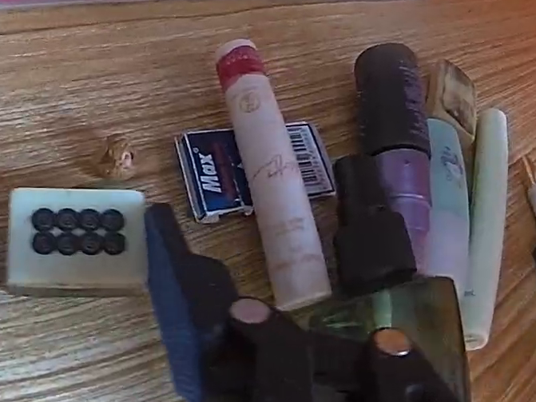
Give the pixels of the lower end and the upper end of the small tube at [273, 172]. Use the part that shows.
[304, 306] and [232, 41]

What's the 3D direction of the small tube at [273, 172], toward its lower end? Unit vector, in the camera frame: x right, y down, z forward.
x=0.24, y=0.90, z=-0.37

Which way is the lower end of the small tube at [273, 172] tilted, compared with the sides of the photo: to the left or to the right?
To the right.

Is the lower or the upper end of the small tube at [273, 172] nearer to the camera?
The lower end.

